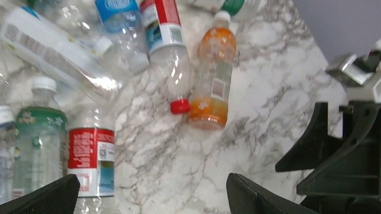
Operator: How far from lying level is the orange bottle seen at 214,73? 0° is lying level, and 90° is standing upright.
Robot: 0°
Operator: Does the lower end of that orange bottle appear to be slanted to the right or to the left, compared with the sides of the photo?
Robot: Left
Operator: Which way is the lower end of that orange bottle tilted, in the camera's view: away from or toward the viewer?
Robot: Toward
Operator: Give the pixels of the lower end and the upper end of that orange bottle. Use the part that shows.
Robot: 205,129 and 223,11
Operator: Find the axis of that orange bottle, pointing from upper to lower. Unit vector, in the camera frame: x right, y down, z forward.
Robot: (-0.15, 0.91, -0.38)
